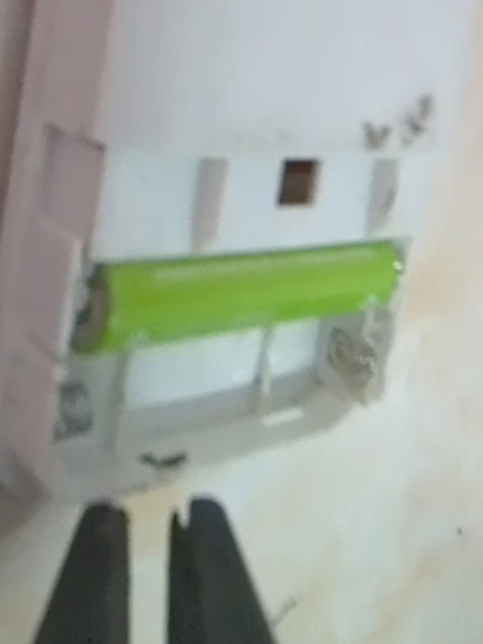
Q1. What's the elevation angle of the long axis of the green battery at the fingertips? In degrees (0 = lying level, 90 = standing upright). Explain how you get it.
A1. Ends: left (x=71, y=315); right (x=403, y=273)
Axis, right to left (right, down, forward): [-0.79, 0.11, -0.60]
Up: [0.68, 0.39, -0.63]
Result: 7 deg

